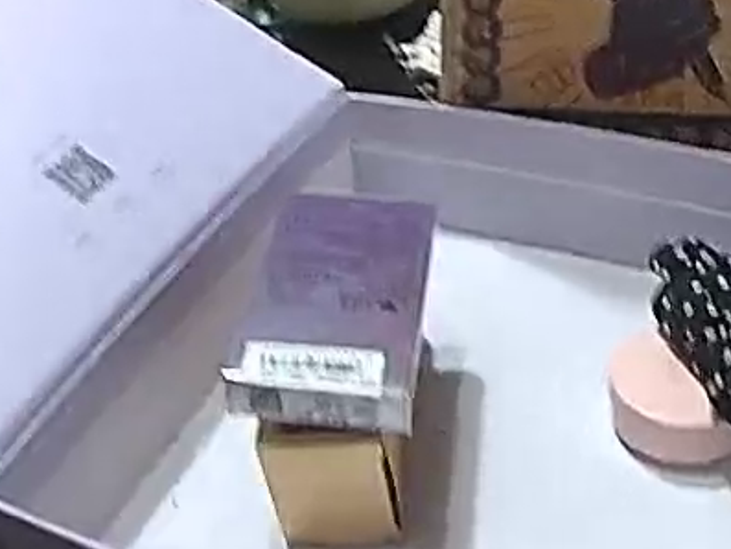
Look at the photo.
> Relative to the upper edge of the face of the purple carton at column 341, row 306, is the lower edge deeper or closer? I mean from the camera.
closer
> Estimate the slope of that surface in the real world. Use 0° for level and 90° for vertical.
6 degrees
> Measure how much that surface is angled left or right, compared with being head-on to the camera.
left by 2 degrees
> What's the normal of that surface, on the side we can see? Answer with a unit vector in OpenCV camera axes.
(-0.01, -0.78, -0.63)
